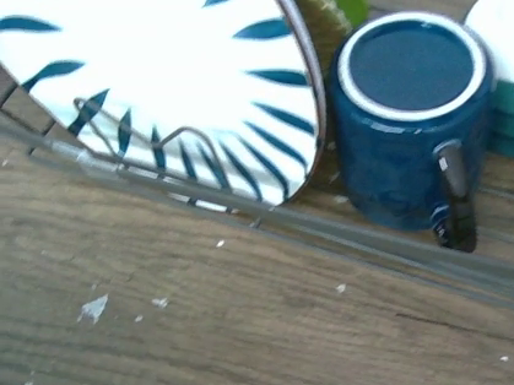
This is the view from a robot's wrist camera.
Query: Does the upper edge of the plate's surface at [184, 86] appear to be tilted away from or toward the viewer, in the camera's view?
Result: toward
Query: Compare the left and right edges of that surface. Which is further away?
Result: left
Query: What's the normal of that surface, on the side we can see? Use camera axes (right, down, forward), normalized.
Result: (-0.48, 0.66, -0.57)
